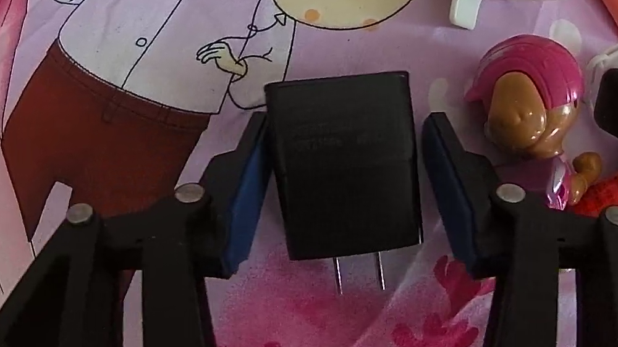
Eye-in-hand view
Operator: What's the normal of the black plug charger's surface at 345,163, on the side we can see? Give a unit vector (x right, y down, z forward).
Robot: [-0.10, 0.17, -0.98]
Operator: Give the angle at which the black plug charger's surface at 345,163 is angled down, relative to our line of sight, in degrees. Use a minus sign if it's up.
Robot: 9
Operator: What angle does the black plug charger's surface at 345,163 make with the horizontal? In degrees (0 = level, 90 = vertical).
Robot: 11 deg
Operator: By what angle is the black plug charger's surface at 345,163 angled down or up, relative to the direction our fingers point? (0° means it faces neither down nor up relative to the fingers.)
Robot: Up by 28 deg
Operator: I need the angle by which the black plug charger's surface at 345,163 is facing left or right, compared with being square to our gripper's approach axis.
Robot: Left by 1 deg
